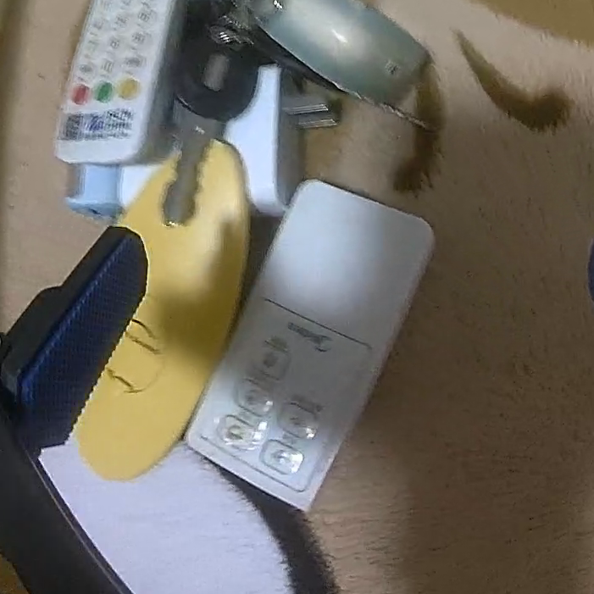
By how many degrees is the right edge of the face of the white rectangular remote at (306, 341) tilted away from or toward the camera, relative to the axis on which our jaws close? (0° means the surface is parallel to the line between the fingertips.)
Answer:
10 deg toward.
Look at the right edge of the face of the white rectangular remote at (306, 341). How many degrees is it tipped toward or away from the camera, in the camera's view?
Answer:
16 deg toward.
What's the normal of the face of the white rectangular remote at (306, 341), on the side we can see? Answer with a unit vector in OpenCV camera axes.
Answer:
(-0.30, -0.06, -0.95)
